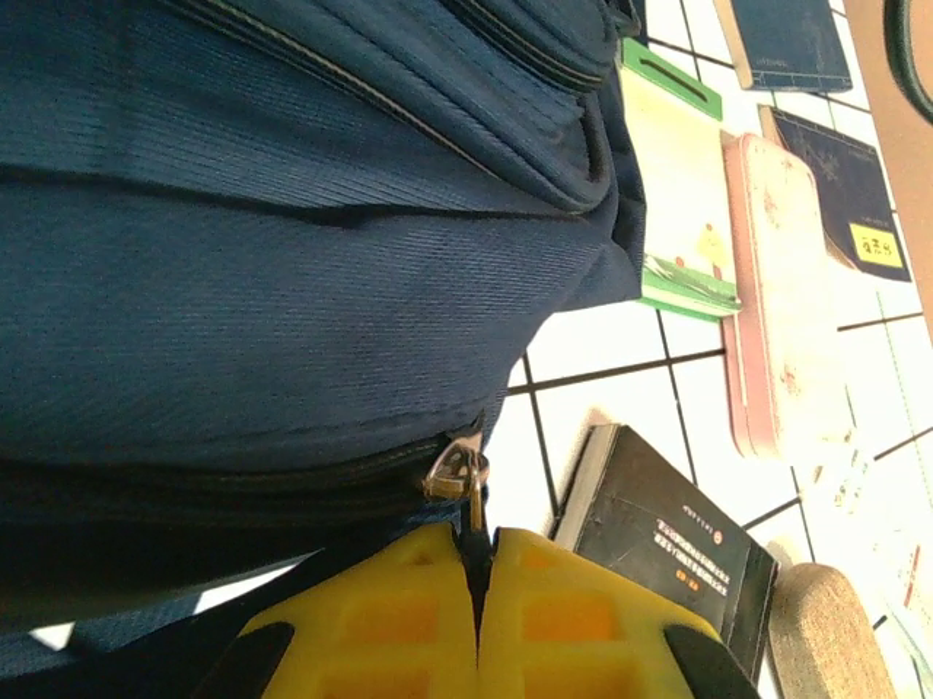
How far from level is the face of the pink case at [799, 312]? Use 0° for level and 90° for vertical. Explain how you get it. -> Normal (right, down, forward): [0.52, -0.18, -0.83]
Up: [0.59, -0.17, -0.79]
Result: 5°.
